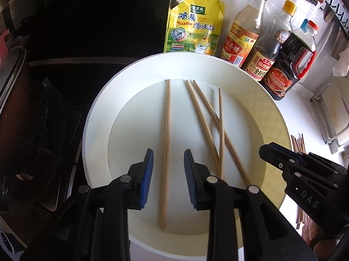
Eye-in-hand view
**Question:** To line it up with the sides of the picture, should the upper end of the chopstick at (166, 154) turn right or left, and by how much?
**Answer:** Turn it left by 2°.

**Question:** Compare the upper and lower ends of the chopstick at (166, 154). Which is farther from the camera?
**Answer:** The upper end.

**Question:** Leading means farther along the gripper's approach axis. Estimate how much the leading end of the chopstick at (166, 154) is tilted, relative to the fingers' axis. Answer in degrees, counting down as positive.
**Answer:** -45

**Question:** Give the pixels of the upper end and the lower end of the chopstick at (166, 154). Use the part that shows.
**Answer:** (169, 79) and (163, 229)

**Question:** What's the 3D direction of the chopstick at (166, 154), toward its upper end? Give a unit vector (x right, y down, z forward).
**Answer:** [0.02, -0.91, 0.42]

